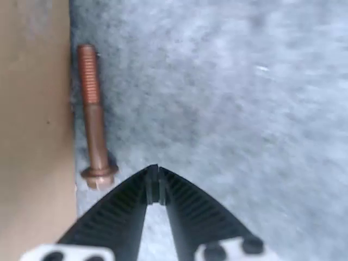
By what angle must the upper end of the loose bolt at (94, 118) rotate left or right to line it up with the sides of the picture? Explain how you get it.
Ends: upper (83, 44); lower (103, 187)
Result: turn it right by 8°
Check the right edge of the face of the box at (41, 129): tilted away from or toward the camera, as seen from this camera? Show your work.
Normal (right, down, forward): x=0.98, y=0.18, z=-0.05
Result: away from the camera
